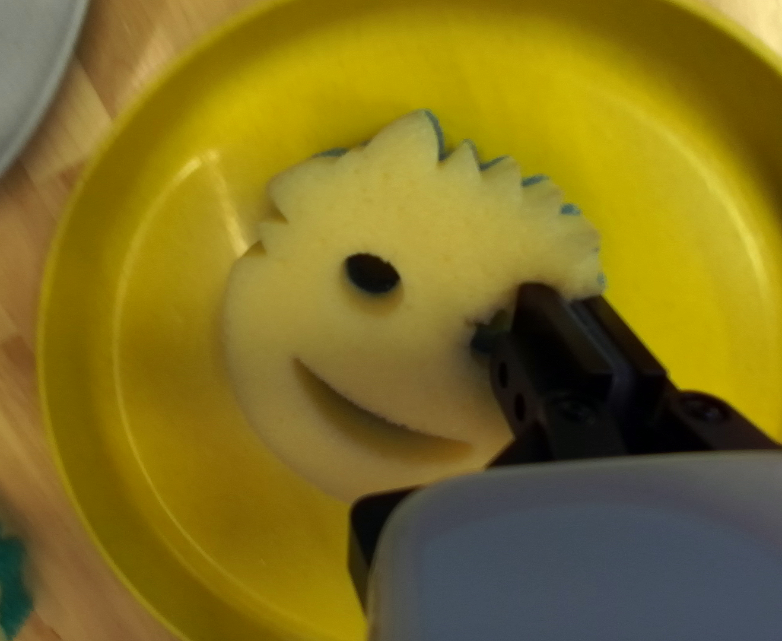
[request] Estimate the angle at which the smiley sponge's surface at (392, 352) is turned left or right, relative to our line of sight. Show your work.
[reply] Normal (right, down, forward): x=-0.14, y=0.34, z=-0.93
Result: left by 9 degrees
